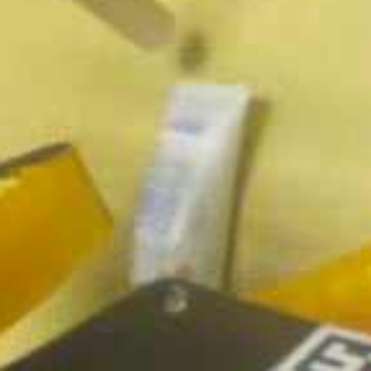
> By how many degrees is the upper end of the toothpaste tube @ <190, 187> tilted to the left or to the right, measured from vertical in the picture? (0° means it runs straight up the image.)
11° right.
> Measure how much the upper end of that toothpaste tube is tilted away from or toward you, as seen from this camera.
7° away.
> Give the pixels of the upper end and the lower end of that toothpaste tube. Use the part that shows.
<217, 76> and <173, 298>
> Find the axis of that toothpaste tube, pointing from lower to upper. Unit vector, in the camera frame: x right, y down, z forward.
(0.26, -0.96, 0.12)
